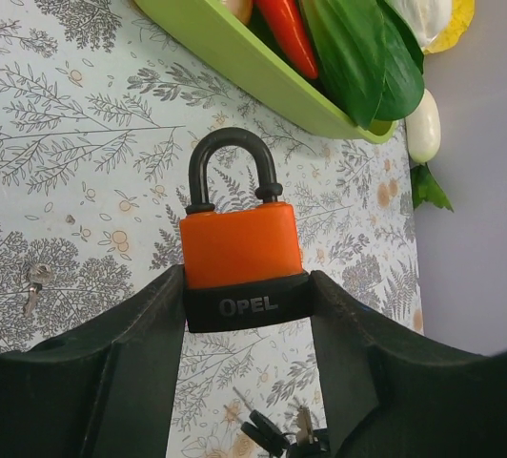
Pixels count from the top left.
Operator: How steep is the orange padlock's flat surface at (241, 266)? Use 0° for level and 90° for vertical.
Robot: 49°
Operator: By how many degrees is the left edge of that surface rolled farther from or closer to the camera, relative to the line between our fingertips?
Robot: 4° farther from the camera
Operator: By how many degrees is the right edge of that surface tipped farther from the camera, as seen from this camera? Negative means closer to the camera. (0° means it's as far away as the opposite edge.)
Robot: -6
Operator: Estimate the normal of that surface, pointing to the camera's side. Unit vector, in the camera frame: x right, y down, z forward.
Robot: x=-0.07, y=-0.04, z=-1.00
